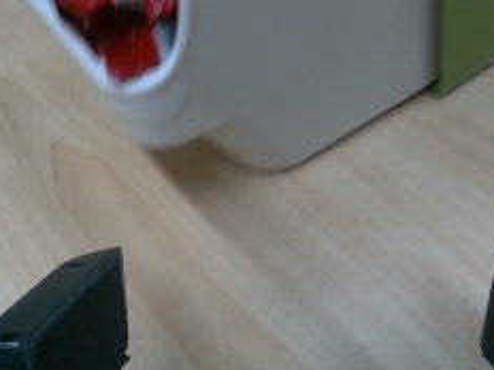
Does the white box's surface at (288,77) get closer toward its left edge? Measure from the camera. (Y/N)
Y

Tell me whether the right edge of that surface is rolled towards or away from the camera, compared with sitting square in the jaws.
away from the camera

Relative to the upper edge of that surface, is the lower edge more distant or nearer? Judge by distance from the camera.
more distant

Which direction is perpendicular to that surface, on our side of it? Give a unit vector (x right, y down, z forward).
x=0.58, y=0.61, z=-0.54

